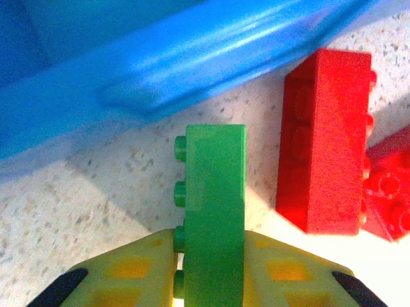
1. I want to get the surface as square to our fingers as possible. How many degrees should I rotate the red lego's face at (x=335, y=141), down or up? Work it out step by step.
Normal (right, down, forward): [0.04, 0.01, -1.00]
Fingers: [0.02, -0.46, 0.89]
Result: turn it down by 27 deg
